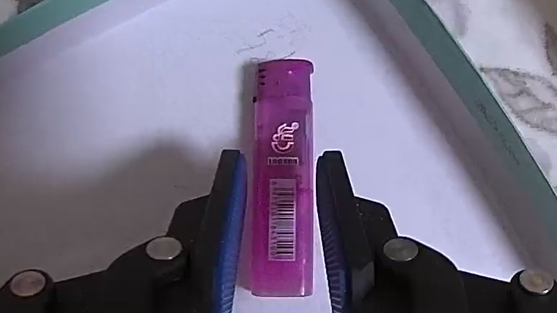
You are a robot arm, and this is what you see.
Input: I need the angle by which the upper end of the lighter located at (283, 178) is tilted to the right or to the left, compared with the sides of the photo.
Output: 1 degree left
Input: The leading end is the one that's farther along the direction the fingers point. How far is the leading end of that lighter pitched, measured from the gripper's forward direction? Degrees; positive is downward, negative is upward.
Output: -50
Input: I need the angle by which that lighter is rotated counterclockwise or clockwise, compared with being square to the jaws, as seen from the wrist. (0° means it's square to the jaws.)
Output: 1 degree CCW
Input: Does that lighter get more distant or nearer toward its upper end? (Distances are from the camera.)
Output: more distant
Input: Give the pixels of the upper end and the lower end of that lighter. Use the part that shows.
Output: (281, 59) and (284, 296)
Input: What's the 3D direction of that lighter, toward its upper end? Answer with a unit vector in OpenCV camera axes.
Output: (-0.01, -0.98, 0.19)
